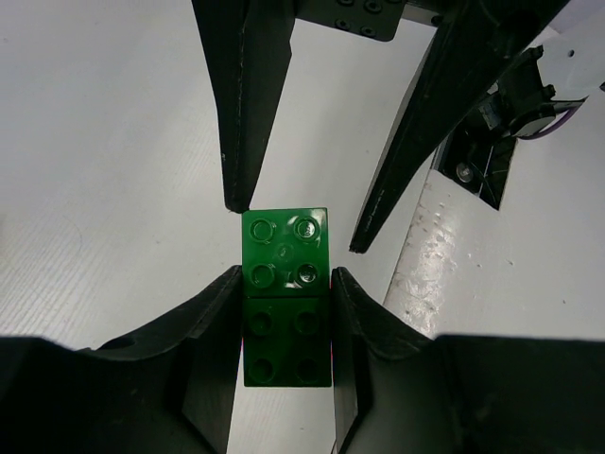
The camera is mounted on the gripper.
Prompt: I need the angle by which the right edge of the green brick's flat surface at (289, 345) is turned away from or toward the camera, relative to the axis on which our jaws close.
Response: 4° toward

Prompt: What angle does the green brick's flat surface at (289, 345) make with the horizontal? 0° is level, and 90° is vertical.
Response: 25°

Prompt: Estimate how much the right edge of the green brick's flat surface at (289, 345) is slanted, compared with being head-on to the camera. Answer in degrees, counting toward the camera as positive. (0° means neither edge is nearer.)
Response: 6

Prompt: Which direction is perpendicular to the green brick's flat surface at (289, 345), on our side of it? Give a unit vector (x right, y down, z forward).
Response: x=-0.07, y=-0.11, z=-0.99

